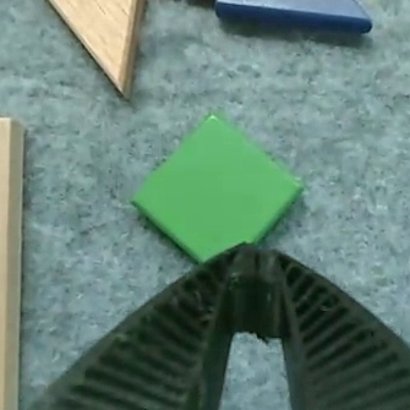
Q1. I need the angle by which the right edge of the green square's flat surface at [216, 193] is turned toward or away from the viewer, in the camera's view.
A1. 7° toward.

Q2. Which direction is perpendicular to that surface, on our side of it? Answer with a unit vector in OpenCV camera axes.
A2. (-0.14, -0.09, -0.99)

